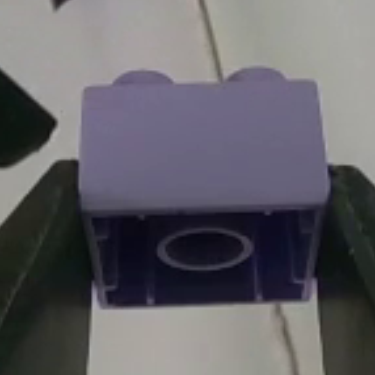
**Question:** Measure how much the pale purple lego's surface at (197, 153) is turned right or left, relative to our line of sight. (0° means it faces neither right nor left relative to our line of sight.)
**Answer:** Right by 1 degree.

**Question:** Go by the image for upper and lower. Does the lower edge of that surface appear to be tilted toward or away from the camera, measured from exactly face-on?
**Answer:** Toward the camera.

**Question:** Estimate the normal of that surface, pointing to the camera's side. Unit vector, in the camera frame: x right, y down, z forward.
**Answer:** (0.01, -0.50, -0.87)

